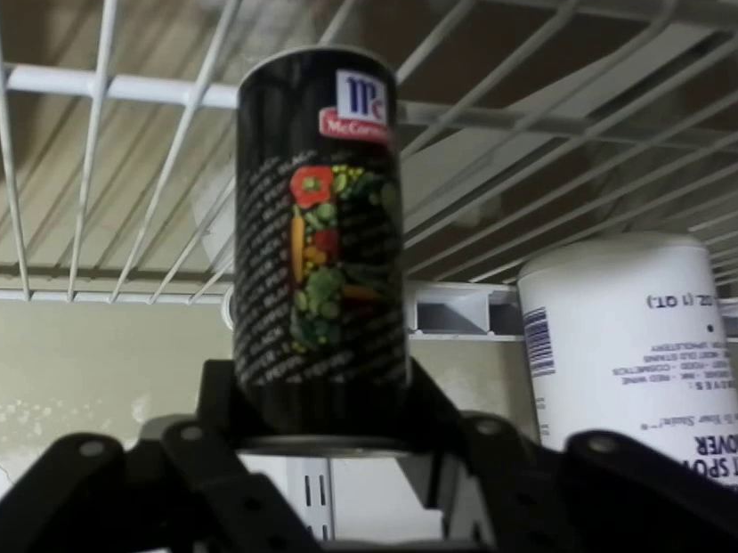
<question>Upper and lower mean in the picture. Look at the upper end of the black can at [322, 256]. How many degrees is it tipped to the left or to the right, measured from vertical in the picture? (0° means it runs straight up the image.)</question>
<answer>1° left.</answer>
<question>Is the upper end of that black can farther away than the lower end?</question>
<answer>Yes.</answer>
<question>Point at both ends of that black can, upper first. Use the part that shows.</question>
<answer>[319, 46] and [326, 454]</answer>
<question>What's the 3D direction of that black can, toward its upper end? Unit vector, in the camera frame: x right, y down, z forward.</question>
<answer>[-0.04, -0.96, 0.26]</answer>
